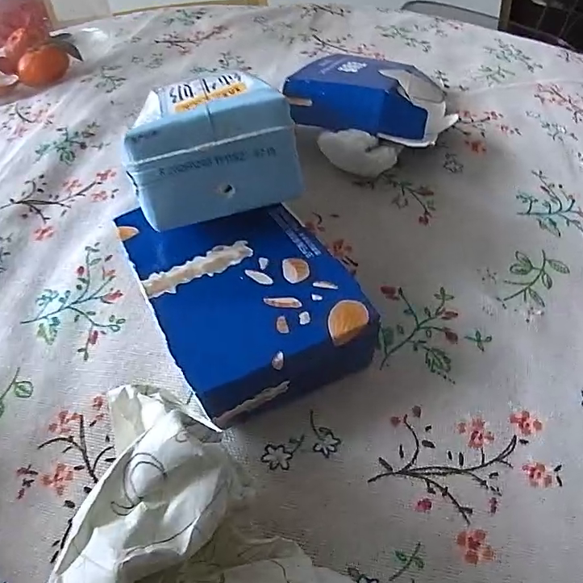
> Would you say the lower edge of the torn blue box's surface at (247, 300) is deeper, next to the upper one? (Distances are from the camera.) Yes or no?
No
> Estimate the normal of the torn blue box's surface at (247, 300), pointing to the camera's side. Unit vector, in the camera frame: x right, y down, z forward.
x=0.00, y=-0.66, z=-0.75
